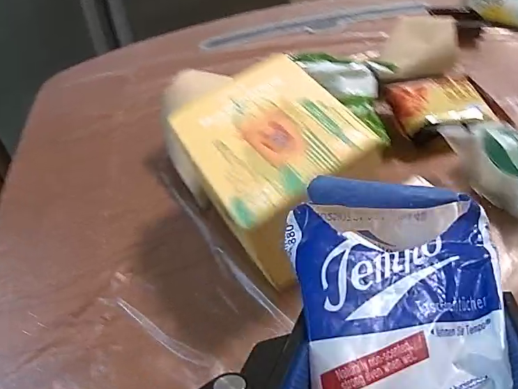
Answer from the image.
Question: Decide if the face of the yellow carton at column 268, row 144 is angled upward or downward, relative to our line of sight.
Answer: up

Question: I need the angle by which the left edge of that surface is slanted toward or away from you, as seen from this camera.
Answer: away by 13 degrees

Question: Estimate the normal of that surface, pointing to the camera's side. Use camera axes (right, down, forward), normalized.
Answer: [-0.20, -0.54, -0.82]

